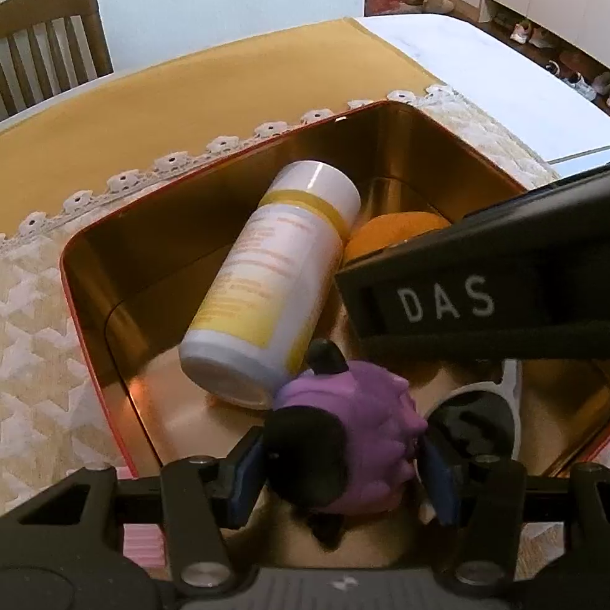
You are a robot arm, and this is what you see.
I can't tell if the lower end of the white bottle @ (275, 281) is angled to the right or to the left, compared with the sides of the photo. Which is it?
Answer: left
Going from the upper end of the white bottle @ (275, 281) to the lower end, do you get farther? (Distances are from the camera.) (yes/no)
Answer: no
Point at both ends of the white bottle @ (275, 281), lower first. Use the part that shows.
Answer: (228, 401) and (326, 163)
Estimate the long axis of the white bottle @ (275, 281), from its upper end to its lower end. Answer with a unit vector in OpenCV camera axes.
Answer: (-0.29, 0.81, -0.51)
